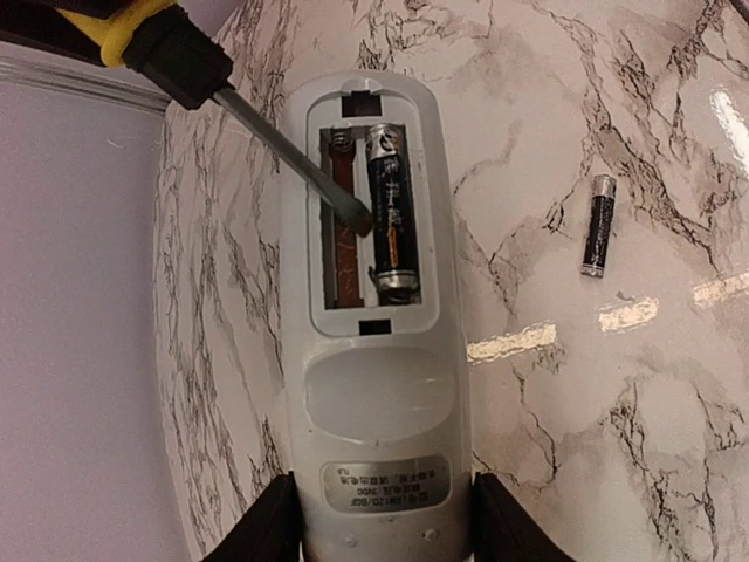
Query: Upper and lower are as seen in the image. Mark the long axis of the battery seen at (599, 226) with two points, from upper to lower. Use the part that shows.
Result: (604, 174) and (593, 277)
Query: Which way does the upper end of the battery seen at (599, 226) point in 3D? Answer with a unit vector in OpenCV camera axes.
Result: x=0.15, y=-0.99, z=-0.06
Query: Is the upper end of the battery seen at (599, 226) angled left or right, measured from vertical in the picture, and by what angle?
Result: 6° right
